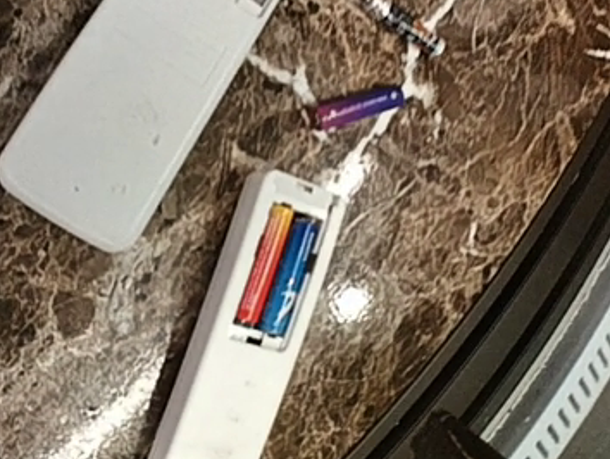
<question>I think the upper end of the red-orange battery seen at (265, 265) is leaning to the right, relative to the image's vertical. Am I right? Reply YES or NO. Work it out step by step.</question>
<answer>Ends: upper (284, 205); lower (245, 325)
Result: YES</answer>
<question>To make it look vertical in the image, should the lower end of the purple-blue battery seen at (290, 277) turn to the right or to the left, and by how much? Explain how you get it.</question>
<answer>Ends: lower (270, 336); upper (309, 217)
Result: Turn it 18 degrees right.</answer>
